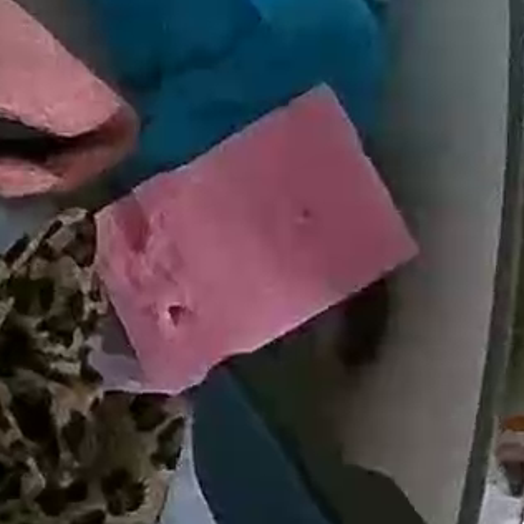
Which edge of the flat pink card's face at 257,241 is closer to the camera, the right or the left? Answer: left
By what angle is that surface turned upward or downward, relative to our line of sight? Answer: down by 2°
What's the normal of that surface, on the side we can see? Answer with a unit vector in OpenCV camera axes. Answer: (0.25, 0.05, -0.97)
